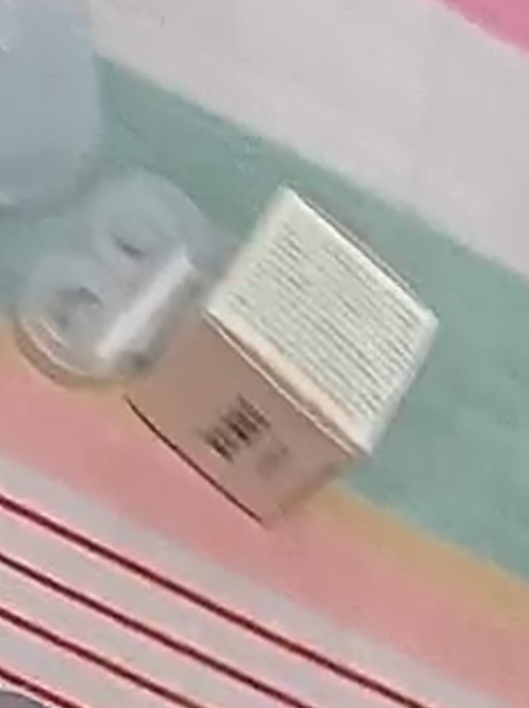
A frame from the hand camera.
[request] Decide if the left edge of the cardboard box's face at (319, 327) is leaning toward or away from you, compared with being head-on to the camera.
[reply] toward
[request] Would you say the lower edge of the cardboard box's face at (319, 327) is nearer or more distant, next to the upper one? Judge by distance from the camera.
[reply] nearer
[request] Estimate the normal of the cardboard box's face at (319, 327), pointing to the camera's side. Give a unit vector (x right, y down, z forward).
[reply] (0.42, -0.38, -0.83)
